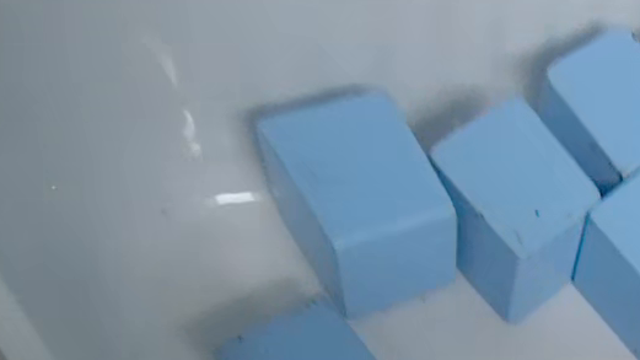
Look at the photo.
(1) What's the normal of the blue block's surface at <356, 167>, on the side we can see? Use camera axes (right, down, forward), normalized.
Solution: (-0.04, -0.63, -0.78)
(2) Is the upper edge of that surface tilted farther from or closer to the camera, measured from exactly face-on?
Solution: Farther from the camera.
